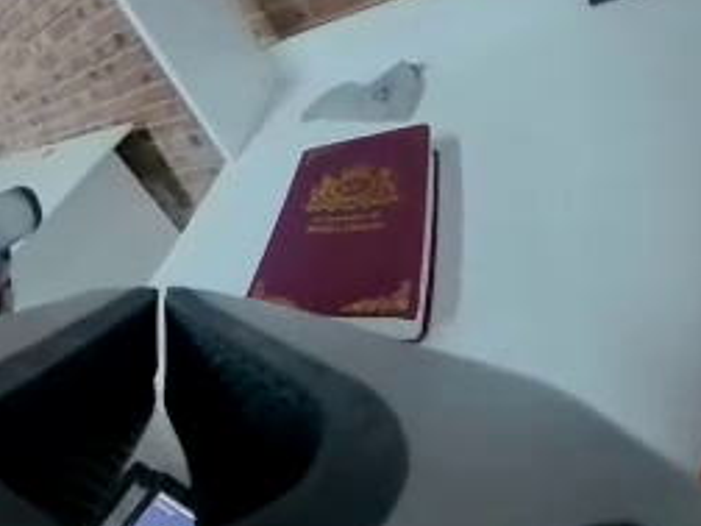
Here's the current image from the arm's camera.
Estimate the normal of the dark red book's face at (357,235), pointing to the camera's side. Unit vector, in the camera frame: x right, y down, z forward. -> (-0.35, -0.58, -0.74)
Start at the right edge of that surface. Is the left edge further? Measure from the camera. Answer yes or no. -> Yes.
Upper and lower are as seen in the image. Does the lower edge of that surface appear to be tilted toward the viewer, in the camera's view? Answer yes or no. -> Yes.
